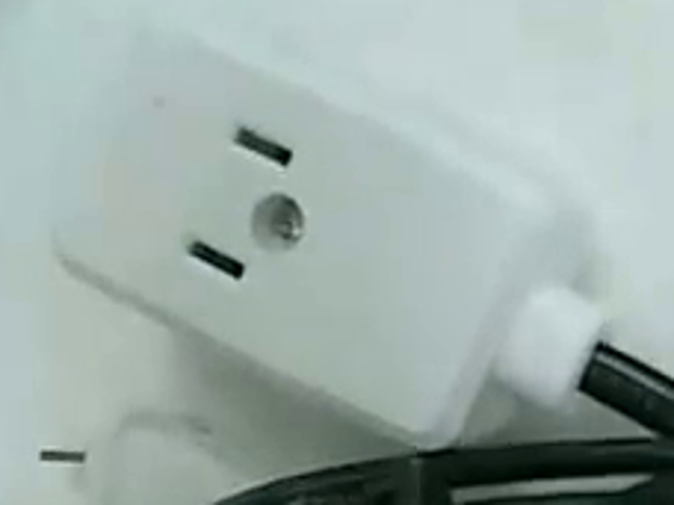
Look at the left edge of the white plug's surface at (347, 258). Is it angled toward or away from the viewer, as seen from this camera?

Away.

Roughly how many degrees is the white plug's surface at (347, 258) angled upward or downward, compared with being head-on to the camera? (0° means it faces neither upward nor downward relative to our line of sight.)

1° up.

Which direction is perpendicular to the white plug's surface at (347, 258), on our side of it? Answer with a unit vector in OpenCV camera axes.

[-0.50, -0.02, -0.86]

